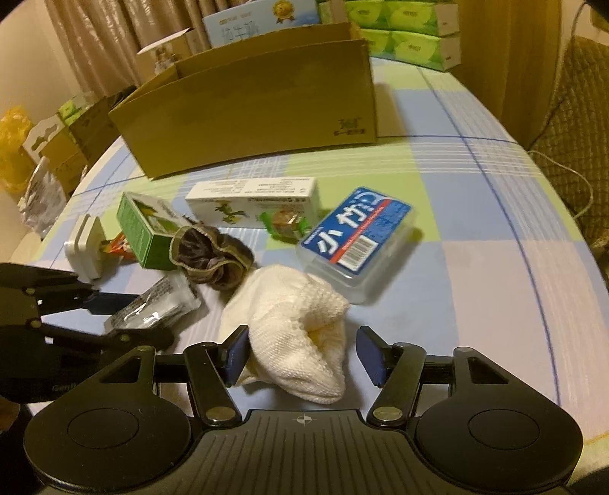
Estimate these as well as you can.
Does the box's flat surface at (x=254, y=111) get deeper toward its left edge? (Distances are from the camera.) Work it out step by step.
Normal (right, down, forward): (-0.07, 0.80, -0.60)
Result: yes
